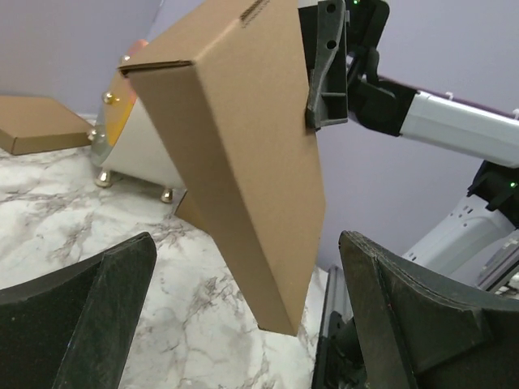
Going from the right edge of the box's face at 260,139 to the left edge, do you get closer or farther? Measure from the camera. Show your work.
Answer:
Normal (right, down, forward): [0.92, 0.05, -0.39]
Result: closer
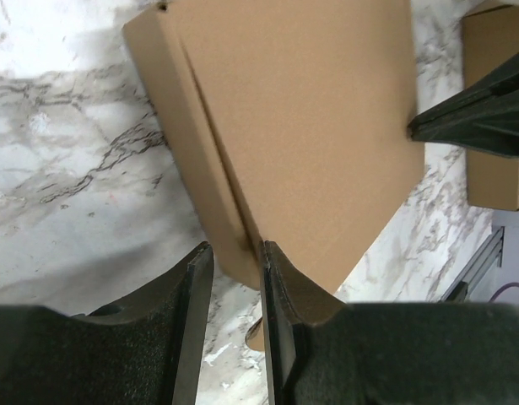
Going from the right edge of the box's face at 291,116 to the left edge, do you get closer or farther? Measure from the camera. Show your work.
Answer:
Normal (right, down, forward): [0.67, 0.08, -0.74]
Result: closer
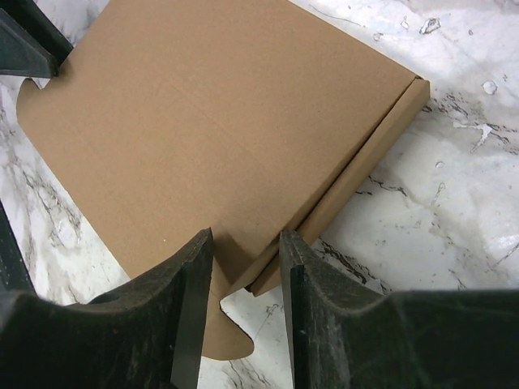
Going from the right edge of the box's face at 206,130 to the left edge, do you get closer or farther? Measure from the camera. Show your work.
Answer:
Normal (right, down, forward): [-0.35, -0.15, -0.92]
Result: farther
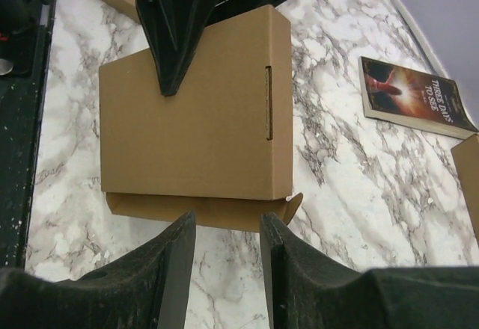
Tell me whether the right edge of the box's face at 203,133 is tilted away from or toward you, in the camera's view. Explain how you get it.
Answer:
Normal (right, down, forward): [-0.54, 0.00, -0.84]
Result: toward
